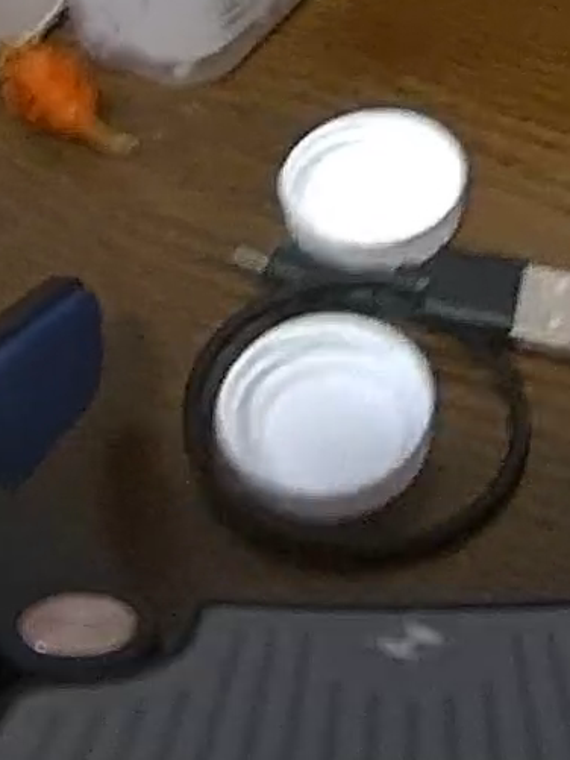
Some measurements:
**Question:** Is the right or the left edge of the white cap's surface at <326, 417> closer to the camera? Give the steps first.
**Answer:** Normal (right, down, forward): x=-0.20, y=-0.44, z=-0.87
Result: right

